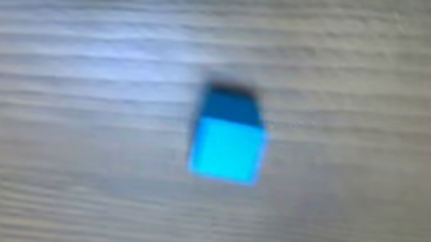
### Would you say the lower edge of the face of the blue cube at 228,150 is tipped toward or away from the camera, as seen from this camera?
Away.

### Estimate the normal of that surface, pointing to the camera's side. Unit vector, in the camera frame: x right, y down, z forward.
[0.01, 0.44, -0.90]

